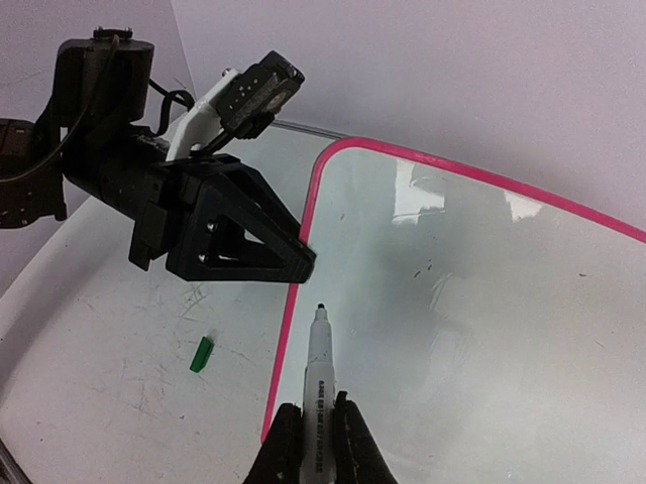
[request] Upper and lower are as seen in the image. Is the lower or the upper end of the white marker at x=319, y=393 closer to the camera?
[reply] the lower end
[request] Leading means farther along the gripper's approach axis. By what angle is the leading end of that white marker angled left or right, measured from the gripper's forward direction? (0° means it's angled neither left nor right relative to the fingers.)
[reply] 2 deg right
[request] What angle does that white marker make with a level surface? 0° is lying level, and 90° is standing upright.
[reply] 27 deg
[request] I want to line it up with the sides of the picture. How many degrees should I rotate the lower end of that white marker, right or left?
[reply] turn it 2 deg right
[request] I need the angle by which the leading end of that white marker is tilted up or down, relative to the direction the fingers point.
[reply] 2 deg down
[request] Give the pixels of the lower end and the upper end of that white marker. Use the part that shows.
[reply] x=315, y=483 and x=321, y=304
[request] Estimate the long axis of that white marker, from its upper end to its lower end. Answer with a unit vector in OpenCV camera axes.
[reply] x=-0.01, y=0.41, z=-0.91
